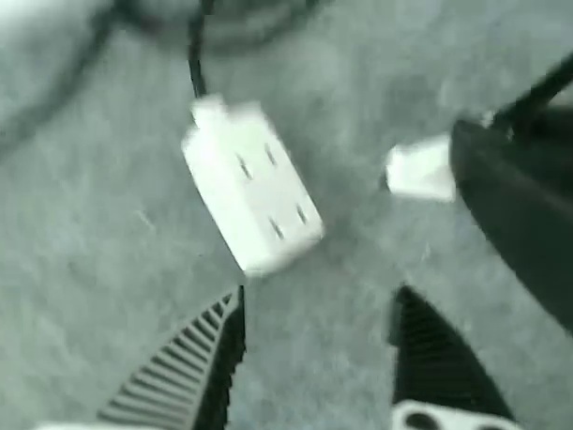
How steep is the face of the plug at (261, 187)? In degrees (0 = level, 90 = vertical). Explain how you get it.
Normal (right, down, forward): [0.49, -0.21, -0.85]
Up: [0.22, -0.02, -0.98]
Result: 21 deg.
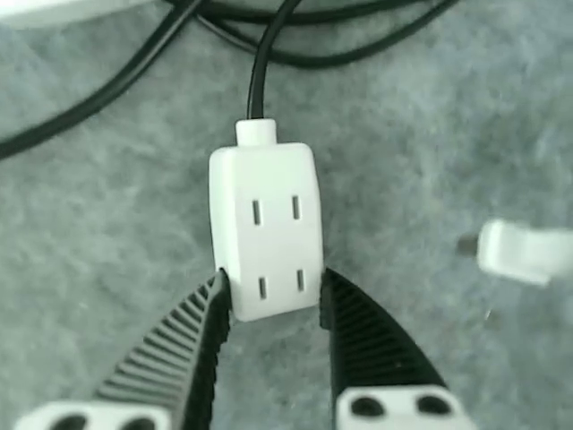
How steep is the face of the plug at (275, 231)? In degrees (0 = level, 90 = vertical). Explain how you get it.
Normal (right, down, forward): [0.30, 0.07, -0.95]
Up: [0.18, 0.12, -0.98]
Result: 7 deg.
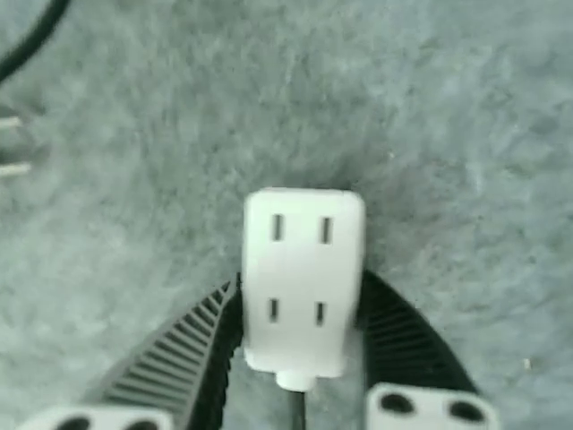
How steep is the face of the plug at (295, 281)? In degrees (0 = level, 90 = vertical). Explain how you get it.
Normal (right, down, forward): [-0.09, 0.20, -0.98]
Up: [0.00, 0.15, -0.99]
Result: 6 deg.
